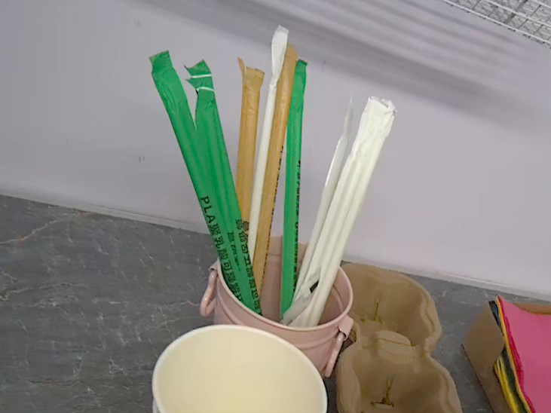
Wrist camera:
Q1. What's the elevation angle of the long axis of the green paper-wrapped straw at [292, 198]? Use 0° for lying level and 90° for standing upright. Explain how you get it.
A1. Ends: upper [298, 59]; lower [287, 315]
Axis, lower to upper (right, down, forward): (0.07, -1.00, 0.04)
Up: (0.21, -0.85, -0.49)
Result: 57°.

